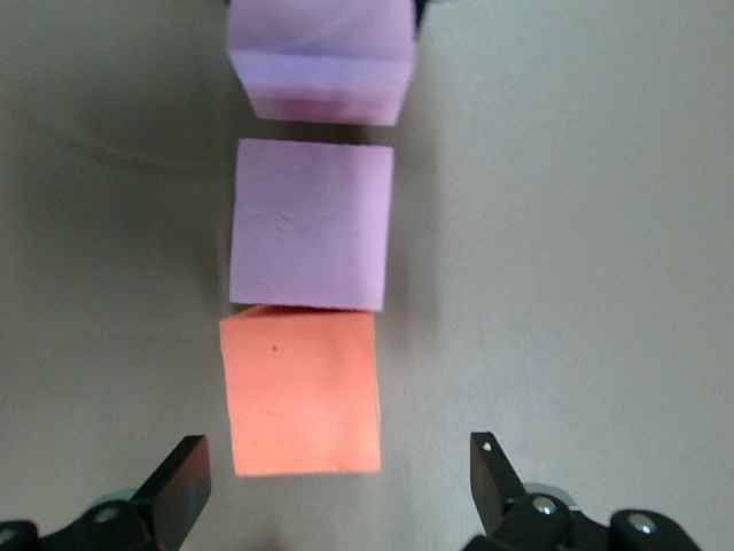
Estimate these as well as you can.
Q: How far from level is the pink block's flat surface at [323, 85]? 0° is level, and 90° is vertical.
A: 84 deg
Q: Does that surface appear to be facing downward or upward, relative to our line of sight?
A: Down
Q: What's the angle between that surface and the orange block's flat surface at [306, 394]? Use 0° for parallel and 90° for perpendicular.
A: 85 deg
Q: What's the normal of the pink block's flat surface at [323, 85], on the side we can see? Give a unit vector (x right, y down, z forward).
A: [-0.03, 1.00, -0.07]
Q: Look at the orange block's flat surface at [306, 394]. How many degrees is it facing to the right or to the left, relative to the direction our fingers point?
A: 1 deg left
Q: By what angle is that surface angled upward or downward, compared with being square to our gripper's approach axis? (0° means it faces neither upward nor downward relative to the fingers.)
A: 6 deg up
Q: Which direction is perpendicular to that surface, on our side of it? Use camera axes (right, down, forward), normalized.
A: [-0.01, 0.01, -1.00]
